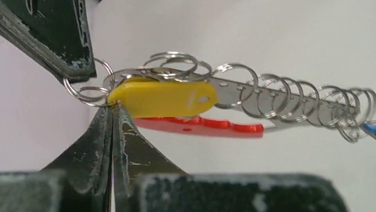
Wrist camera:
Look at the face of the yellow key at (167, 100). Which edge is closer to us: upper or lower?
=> the upper edge
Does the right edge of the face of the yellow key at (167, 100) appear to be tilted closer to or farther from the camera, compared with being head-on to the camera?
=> farther from the camera
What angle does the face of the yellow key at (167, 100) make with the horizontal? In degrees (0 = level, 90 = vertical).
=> 85°
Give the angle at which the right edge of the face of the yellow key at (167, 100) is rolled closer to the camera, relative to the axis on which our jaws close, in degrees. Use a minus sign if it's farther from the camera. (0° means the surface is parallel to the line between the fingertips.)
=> -12
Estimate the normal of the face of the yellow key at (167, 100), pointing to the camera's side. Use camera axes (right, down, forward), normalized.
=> x=0.37, y=0.60, z=-0.71
